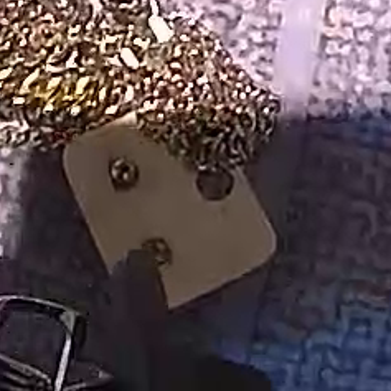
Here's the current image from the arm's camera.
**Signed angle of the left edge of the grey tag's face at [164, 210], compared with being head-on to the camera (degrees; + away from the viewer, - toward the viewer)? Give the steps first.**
Normal (right, down, forward): (-0.02, -0.21, -0.98)
Result: 3

